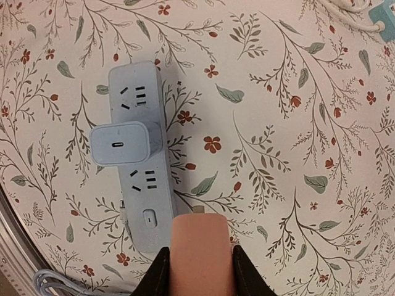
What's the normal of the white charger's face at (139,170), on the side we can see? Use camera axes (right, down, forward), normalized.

[-0.02, 0.11, -0.99]

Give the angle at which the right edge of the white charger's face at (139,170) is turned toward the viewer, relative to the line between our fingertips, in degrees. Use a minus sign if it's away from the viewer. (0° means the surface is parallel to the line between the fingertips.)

1

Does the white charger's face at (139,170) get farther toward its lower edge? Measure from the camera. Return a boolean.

True

